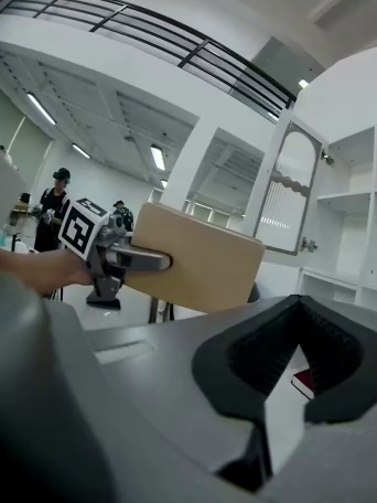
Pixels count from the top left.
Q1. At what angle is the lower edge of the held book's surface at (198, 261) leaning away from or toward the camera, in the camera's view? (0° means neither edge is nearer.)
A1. 16° away.

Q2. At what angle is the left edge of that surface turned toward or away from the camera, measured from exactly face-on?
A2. 12° away.

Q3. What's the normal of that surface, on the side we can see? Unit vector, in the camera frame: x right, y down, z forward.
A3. (-0.26, 0.20, -0.94)

